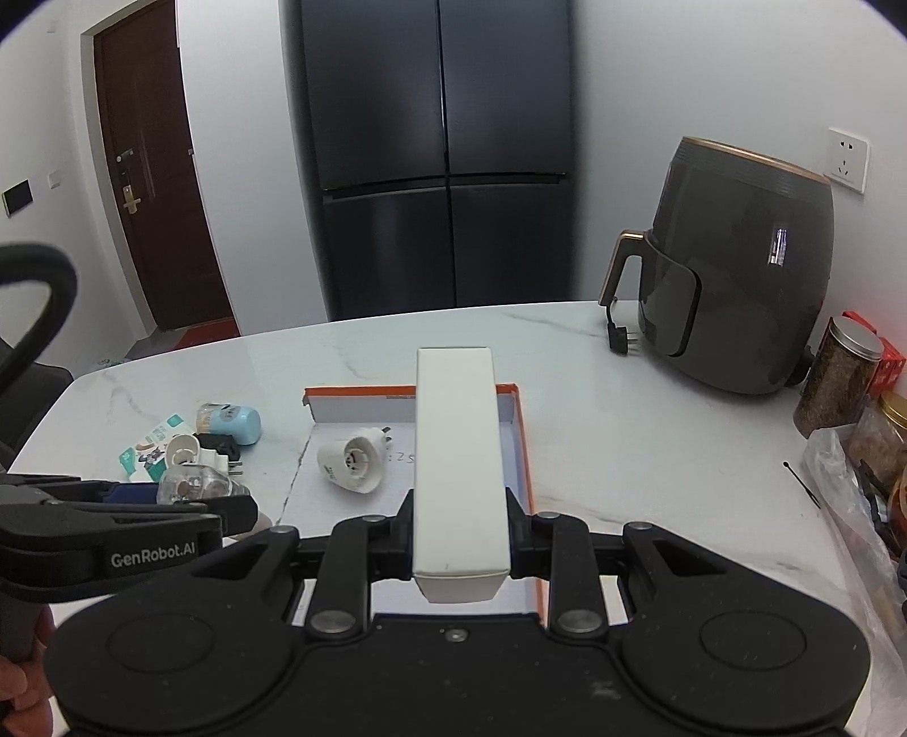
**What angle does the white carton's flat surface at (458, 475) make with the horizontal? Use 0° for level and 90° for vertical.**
16°.

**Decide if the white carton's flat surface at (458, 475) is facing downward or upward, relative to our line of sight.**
Upward.

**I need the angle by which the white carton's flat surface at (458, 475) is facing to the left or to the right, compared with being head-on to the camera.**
To the right by 1°.

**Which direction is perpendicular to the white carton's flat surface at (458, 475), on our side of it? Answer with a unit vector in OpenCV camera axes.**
[0.01, -0.63, -0.78]

